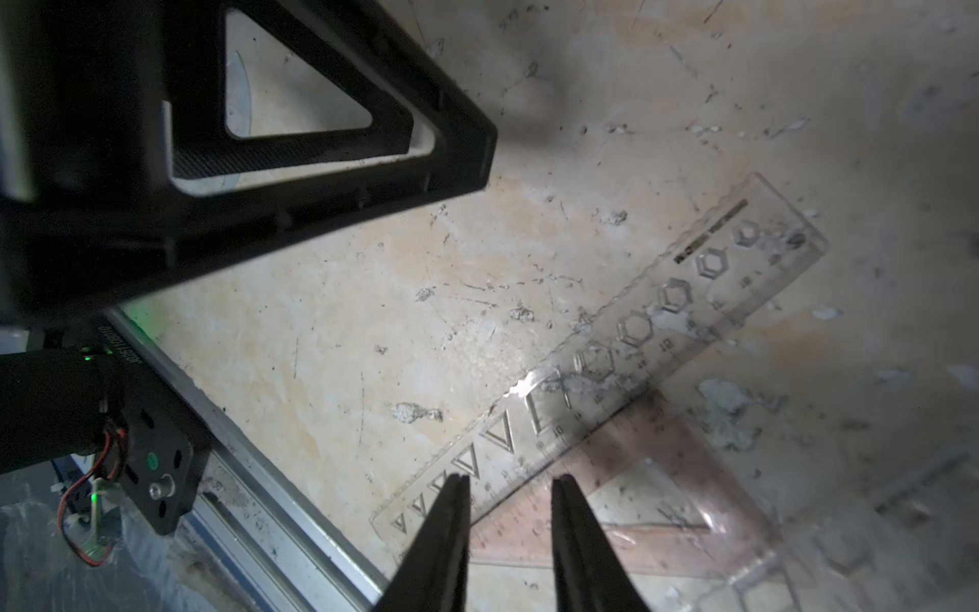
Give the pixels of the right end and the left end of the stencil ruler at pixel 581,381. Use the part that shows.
803,214 and 376,535

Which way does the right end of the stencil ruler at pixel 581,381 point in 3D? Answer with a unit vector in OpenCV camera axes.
(0.71, -0.61, -0.34)

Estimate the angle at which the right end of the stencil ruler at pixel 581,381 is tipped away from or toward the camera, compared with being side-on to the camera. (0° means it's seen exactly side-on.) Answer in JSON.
{"direction": "toward", "degrees": 23}

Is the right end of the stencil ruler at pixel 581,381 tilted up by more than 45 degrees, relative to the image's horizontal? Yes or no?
No

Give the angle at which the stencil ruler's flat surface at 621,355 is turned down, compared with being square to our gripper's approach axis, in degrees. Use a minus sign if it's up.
-24

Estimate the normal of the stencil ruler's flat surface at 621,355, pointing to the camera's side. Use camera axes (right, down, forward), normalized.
(-0.38, 0.06, -0.92)

